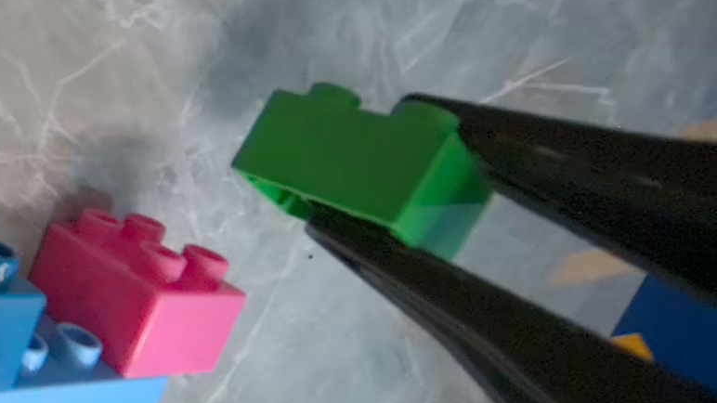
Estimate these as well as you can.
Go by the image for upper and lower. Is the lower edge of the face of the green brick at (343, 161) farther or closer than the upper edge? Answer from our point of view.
closer
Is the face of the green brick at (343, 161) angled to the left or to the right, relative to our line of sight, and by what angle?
left by 15 deg
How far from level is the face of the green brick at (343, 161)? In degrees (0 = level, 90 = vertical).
89 deg
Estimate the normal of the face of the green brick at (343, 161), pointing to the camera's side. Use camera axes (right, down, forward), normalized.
[-0.23, -0.29, -0.93]
